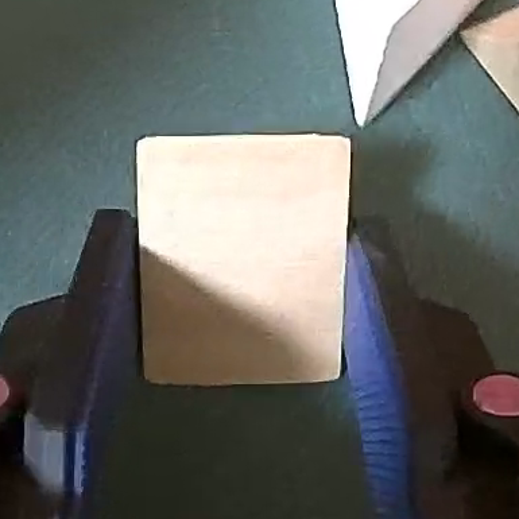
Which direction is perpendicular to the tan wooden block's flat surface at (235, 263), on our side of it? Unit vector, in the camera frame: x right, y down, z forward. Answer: (0.04, 0.31, -0.95)
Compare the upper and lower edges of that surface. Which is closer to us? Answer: Upper.
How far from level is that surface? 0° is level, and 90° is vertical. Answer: 41°.
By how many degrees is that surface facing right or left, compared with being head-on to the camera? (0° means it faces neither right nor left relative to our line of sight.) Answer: 1° right.
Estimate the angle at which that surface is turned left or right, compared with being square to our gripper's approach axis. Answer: 0°.
